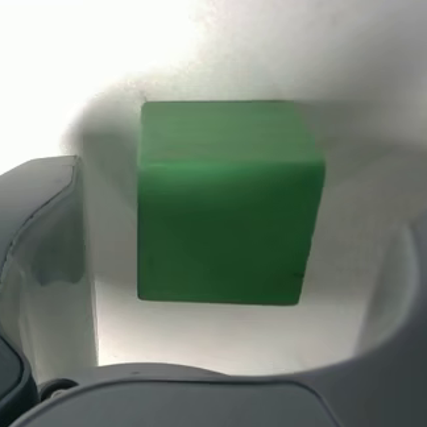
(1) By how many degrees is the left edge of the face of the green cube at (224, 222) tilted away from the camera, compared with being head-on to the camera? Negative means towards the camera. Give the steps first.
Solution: Normal (right, down, forward): x=0.10, y=0.46, z=-0.88
Result: -7
